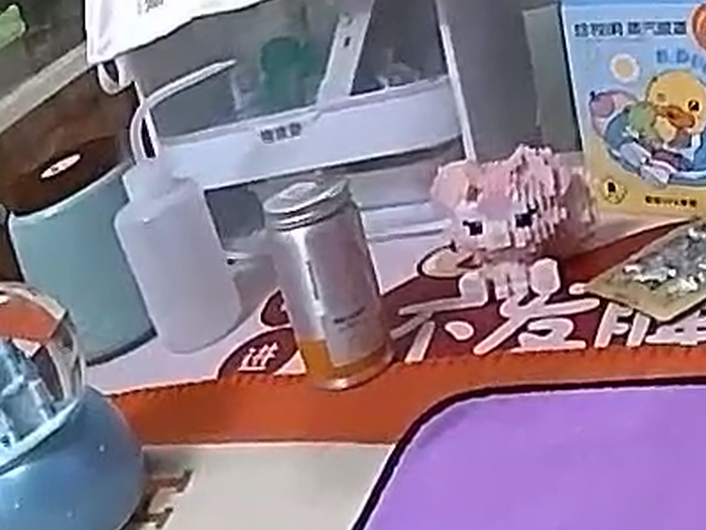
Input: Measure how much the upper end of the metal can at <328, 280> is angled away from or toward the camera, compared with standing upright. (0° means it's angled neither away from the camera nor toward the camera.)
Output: 6° away from the camera
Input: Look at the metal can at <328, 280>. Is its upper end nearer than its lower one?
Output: yes
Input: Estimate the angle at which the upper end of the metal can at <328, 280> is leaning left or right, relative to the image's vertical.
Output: 15° left
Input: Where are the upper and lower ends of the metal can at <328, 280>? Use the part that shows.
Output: <302, 178> and <356, 383>
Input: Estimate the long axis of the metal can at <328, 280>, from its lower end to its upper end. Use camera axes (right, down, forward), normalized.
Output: (-0.26, -0.92, -0.31)
